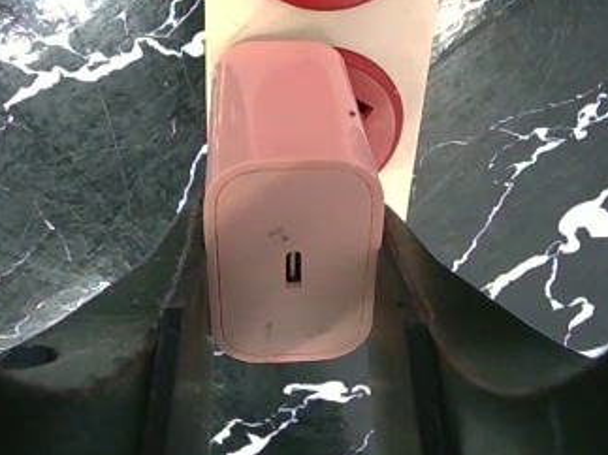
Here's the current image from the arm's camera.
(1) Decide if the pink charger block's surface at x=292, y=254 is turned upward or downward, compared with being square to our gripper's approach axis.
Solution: up
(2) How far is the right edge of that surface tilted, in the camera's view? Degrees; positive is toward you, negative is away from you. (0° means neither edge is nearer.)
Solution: -4
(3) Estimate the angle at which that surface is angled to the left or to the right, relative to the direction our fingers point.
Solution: right by 4°
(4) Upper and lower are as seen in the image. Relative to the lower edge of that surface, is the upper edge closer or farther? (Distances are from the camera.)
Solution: closer
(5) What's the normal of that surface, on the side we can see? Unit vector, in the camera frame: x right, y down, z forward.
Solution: x=0.07, y=0.59, z=-0.80
